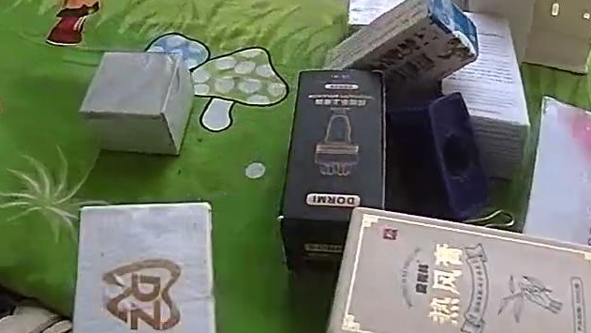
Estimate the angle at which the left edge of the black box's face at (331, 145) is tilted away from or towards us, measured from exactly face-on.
4° away

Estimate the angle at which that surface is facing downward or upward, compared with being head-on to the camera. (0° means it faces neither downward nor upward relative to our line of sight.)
42° up

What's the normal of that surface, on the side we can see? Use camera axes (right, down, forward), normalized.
x=-0.09, y=-0.64, z=-0.76

